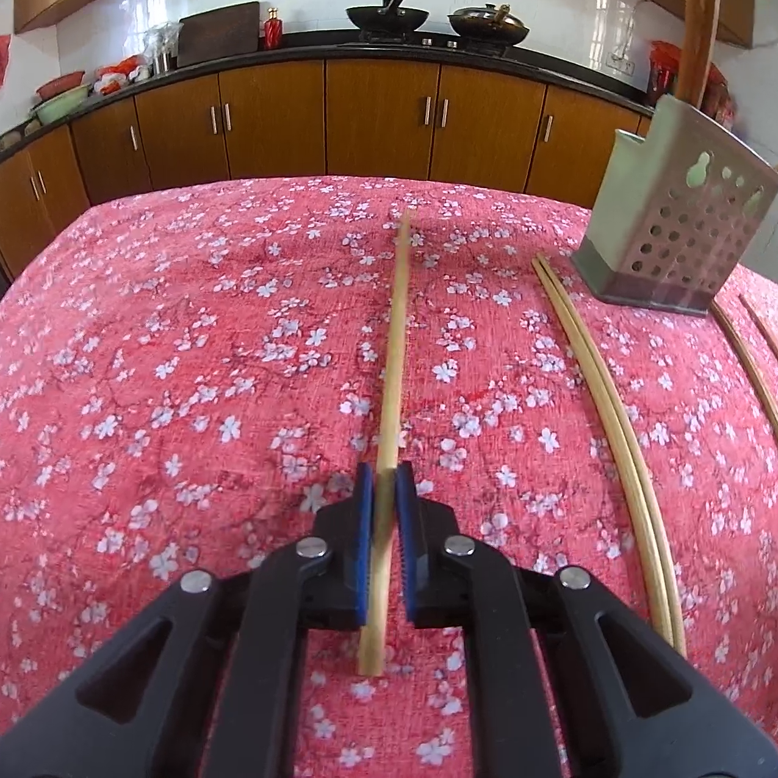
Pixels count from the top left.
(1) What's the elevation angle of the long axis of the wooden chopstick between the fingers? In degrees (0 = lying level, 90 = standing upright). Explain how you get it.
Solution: Ends: lower 371,675; upper 404,209
Axis, upper to lower (right, down, forward): (-0.06, 0.78, -0.62)
Up: (0.07, -0.61, -0.79)
Result: 1°
